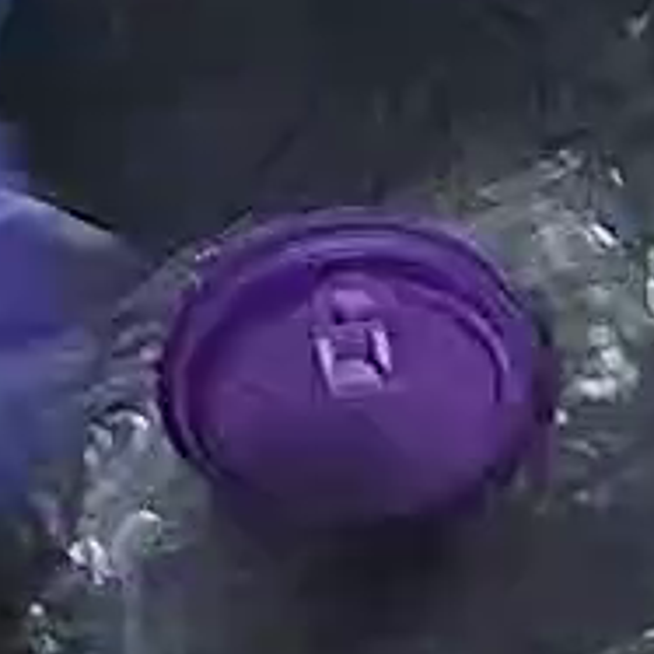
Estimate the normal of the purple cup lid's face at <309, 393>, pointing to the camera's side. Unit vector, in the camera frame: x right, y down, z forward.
(-0.35, -0.22, -0.91)

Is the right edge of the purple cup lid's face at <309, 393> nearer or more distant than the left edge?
nearer

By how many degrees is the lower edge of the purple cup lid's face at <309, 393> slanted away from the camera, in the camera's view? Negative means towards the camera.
-12

